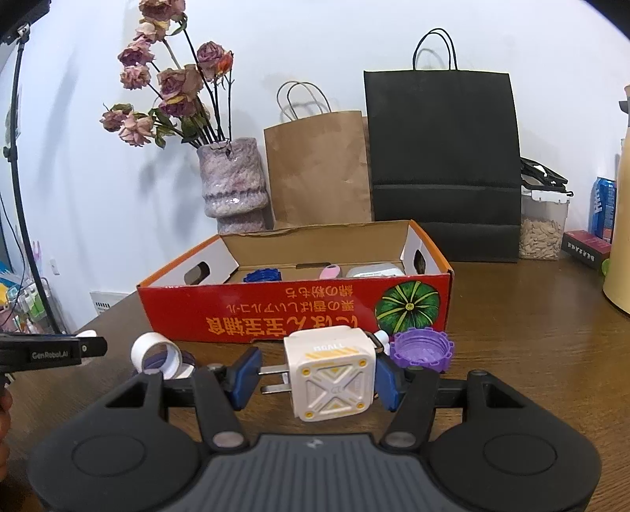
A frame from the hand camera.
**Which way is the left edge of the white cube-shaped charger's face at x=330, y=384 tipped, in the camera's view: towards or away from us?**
towards

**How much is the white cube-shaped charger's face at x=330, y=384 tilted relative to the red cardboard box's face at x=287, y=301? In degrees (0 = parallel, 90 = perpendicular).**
21°

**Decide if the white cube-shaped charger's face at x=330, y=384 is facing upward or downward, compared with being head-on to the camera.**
down

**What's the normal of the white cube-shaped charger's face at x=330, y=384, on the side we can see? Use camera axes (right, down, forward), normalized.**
x=0.12, y=0.11, z=-0.99

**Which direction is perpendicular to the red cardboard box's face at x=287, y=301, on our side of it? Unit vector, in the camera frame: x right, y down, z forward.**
x=-0.14, y=0.37, z=-0.92

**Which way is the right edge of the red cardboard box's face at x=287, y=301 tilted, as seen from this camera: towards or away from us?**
towards

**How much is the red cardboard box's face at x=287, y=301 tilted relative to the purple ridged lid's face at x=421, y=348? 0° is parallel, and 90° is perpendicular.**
87°

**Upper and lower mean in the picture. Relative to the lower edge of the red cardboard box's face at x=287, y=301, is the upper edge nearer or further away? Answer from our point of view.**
nearer

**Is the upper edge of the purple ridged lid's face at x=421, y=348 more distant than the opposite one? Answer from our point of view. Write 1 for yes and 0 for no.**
1

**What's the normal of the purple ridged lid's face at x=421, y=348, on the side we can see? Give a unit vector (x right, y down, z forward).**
x=-0.13, y=-0.91, z=-0.40

